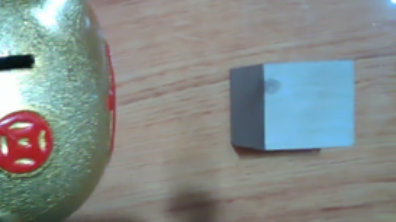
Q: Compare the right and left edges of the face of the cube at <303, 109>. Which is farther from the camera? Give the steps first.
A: Normal (right, down, forward): [0.36, 0.00, -0.93]
Result: right
